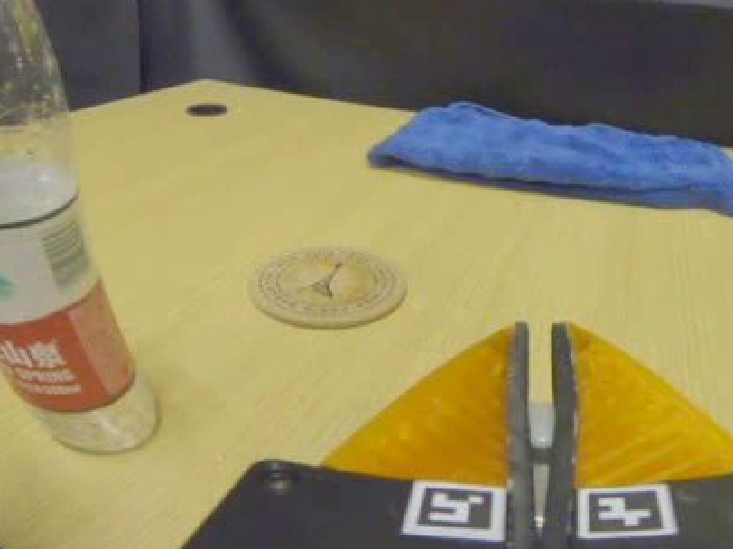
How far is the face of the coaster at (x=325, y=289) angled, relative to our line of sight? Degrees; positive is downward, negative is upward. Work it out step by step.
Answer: Normal (right, down, forward): [-0.03, -0.84, -0.54]
Result: -56
